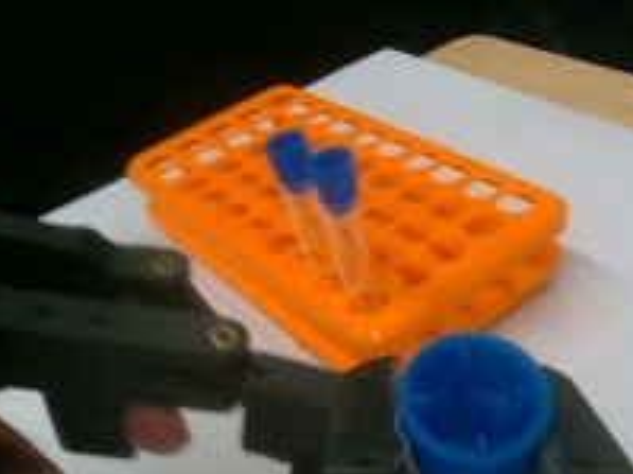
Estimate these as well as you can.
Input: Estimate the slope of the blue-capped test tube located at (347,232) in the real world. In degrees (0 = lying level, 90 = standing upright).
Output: 85 degrees
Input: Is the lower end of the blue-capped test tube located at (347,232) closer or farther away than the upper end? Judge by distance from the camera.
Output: farther away
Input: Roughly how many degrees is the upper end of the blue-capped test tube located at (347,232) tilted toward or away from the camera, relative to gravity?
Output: toward by 5 degrees
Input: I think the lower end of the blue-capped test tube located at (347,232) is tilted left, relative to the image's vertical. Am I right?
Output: no
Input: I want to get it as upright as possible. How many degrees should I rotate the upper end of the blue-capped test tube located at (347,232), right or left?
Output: 0 degrees
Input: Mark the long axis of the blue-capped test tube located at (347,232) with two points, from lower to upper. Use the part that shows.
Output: (366,311) and (327,149)
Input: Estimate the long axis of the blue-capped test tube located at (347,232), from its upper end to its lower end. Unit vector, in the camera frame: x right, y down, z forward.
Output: (0.21, 0.75, 0.62)
